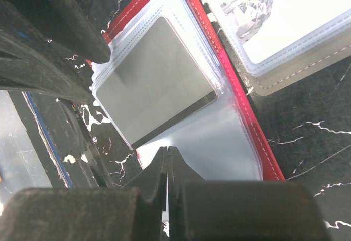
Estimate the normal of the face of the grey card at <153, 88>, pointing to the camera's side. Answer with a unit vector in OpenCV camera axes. x=-0.48, y=0.36, z=-0.80
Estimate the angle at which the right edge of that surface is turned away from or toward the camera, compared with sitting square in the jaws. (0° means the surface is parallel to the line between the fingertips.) 31 degrees toward
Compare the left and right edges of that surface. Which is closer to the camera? right
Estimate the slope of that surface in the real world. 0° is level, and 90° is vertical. 6 degrees
